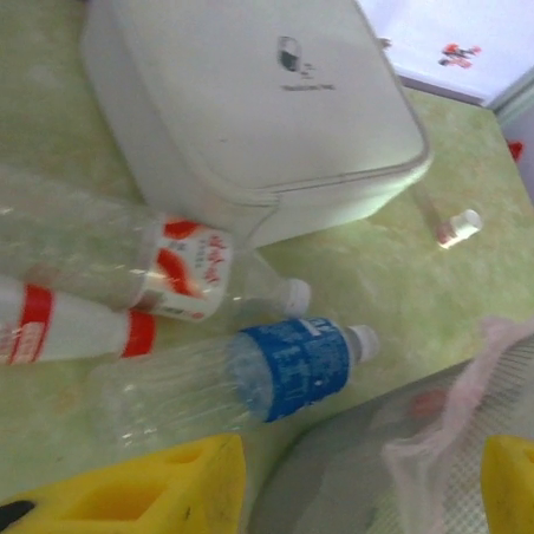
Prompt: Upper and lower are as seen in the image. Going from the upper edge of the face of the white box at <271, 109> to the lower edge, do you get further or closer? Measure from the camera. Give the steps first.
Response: Normal (right, down, forward): x=0.44, y=-0.37, z=-0.82
Result: closer

